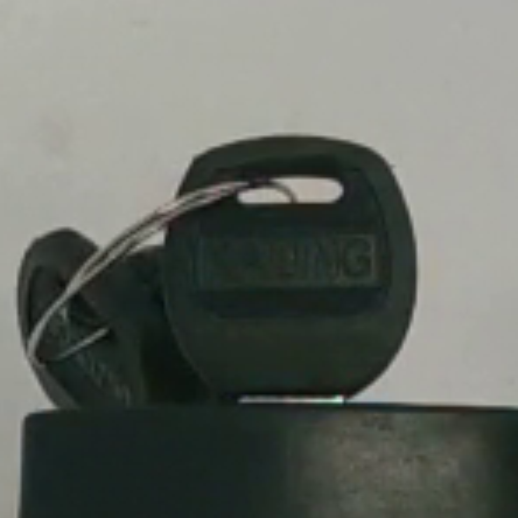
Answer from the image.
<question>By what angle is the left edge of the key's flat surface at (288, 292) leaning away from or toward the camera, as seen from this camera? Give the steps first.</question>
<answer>Normal (right, down, forward): [-0.01, -0.19, -0.98]
Result: 0°</answer>
